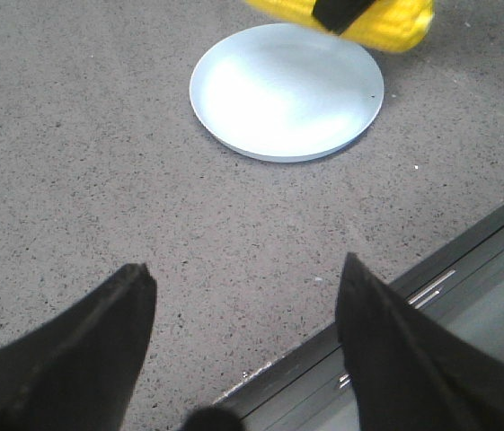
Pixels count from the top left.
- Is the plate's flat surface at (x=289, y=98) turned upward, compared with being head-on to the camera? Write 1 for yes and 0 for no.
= 1
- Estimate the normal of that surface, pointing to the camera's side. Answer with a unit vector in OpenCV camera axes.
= x=-0.04, y=-0.53, z=-0.85
